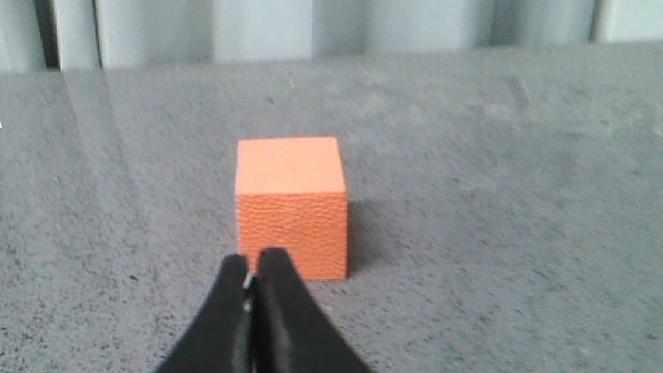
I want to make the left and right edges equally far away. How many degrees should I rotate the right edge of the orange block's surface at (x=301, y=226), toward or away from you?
0 degrees

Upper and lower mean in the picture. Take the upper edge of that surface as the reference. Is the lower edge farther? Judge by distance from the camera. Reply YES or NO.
YES

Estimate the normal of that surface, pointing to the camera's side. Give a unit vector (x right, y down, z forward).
[0.04, 0.59, -0.80]

